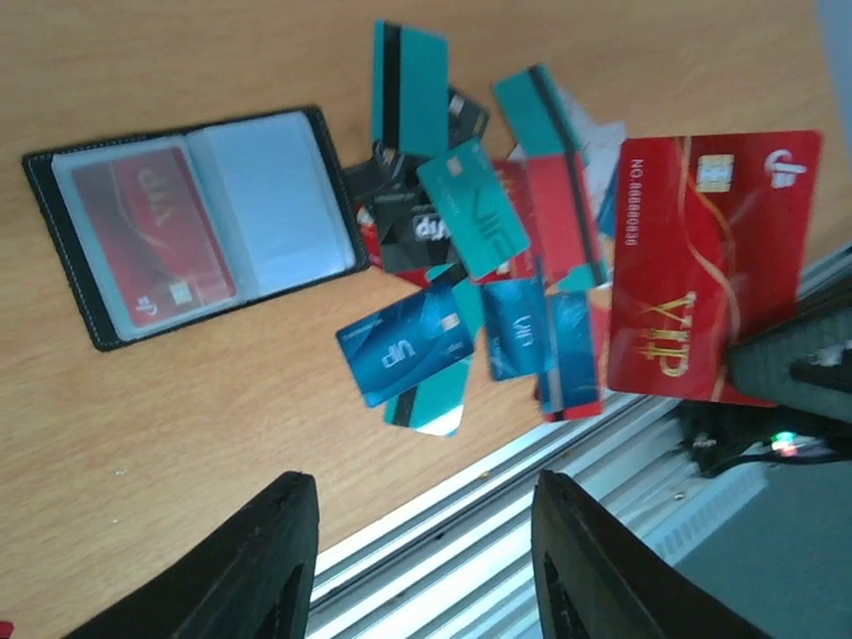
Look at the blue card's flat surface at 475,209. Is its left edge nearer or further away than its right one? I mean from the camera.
Nearer
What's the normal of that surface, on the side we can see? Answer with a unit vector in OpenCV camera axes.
[0.41, -0.02, -0.91]
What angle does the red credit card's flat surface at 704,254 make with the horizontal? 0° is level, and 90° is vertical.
46 degrees
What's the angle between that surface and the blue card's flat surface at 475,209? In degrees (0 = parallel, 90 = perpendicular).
45 degrees
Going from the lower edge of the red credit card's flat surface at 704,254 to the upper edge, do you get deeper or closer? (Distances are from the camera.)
Closer
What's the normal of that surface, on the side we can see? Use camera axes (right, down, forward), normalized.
[-0.30, 0.27, -0.92]
